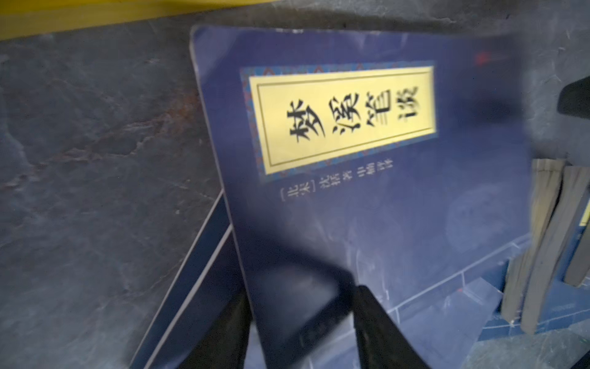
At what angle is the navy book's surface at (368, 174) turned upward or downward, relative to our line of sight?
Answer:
5° down.
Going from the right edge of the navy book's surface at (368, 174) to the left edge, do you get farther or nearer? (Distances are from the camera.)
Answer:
Nearer.
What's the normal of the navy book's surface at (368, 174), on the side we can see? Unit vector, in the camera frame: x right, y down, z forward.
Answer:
(0.35, 0.11, -0.93)
